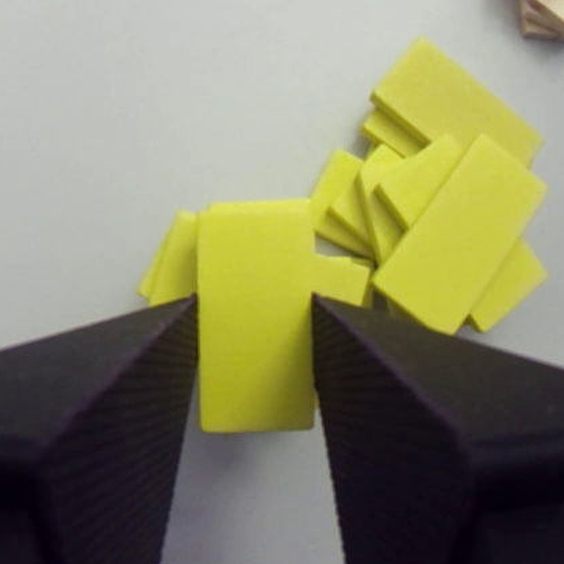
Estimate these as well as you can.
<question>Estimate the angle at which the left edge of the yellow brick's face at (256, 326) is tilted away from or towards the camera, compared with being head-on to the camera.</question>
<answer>0 degrees</answer>
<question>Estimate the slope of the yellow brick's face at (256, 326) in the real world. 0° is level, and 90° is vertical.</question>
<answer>4 degrees</answer>
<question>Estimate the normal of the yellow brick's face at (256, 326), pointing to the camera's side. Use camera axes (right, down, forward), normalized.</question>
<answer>(0.05, 0.03, -1.00)</answer>
